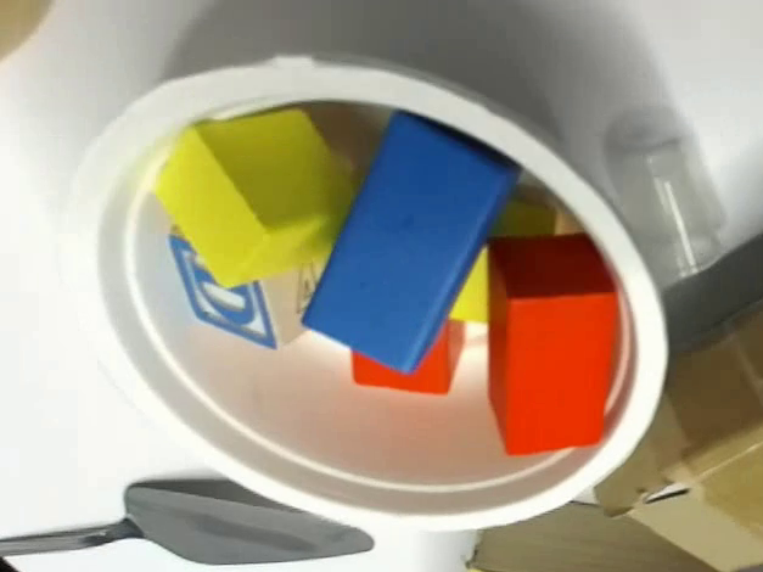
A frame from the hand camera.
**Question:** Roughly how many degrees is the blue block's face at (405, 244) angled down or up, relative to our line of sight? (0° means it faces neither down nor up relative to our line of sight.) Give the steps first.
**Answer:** Normal (right, down, forward): x=-0.35, y=0.24, z=-0.91
Result: 12 degrees down

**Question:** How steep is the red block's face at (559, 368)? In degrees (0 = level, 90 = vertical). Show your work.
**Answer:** Normal (right, down, forward): x=0.02, y=0.59, z=-0.81
Up: x=-0.26, y=0.55, z=-0.79
Result: 17 degrees

